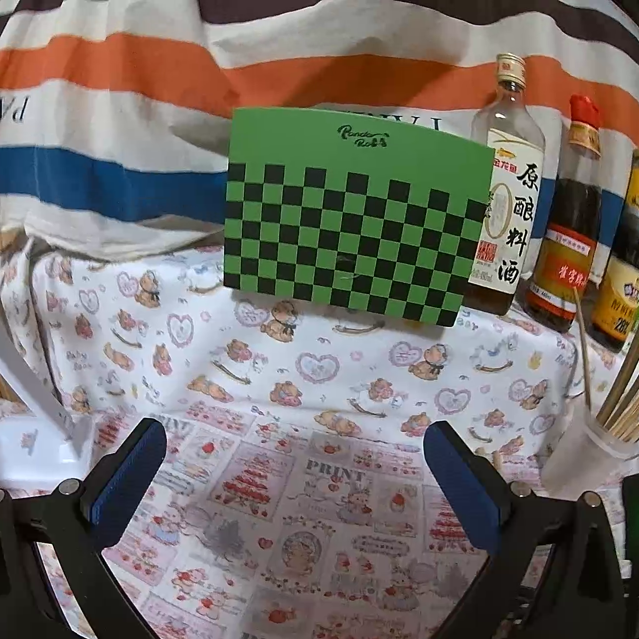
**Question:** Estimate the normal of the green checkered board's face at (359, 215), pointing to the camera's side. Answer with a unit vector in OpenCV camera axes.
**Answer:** [-0.12, 0.44, -0.89]

